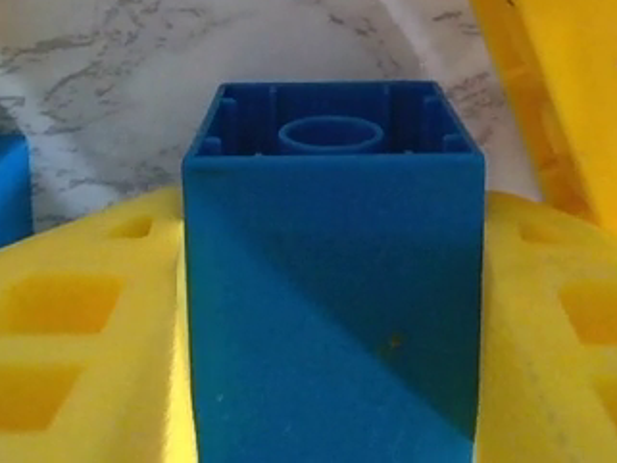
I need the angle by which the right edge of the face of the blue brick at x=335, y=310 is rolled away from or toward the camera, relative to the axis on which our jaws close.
Away by 2 deg.
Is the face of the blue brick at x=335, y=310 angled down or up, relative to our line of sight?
Down.
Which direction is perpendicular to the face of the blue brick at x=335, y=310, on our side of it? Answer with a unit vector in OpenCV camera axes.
[-0.01, 0.39, -0.92]
